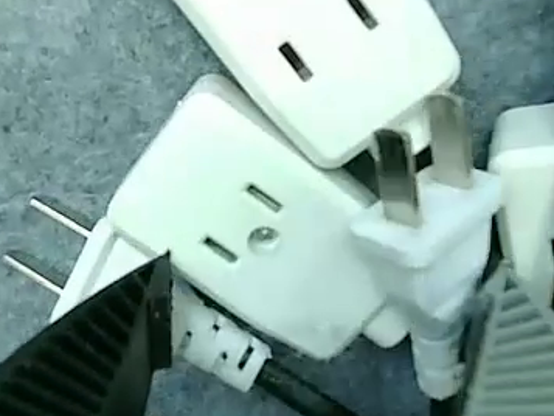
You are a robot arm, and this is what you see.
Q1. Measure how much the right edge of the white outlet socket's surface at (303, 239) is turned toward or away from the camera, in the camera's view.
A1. Away by 5°.

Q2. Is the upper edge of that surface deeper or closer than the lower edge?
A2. Closer.

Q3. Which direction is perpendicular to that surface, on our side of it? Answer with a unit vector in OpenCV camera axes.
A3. (0.05, 0.35, -0.94)

